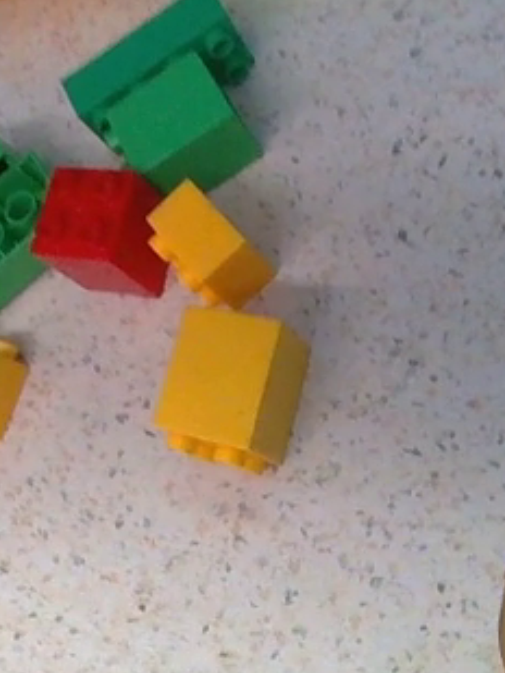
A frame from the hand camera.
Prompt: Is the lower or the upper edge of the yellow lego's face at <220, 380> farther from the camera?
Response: Upper.

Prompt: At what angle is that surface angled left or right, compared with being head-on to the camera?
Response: Left by 21°.

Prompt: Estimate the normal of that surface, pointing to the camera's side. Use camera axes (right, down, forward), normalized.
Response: x=-0.32, y=-0.27, z=-0.91

